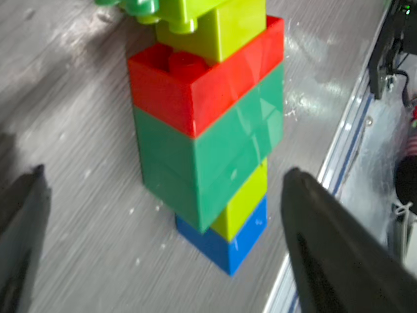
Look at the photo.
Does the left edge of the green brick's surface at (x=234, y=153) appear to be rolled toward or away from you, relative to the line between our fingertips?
toward
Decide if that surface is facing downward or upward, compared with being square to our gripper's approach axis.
up
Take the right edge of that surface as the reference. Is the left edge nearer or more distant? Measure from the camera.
nearer
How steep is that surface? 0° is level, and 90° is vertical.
2 degrees
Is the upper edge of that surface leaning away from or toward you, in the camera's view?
toward
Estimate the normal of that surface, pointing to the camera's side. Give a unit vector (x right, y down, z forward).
x=0.76, y=0.39, z=-0.51
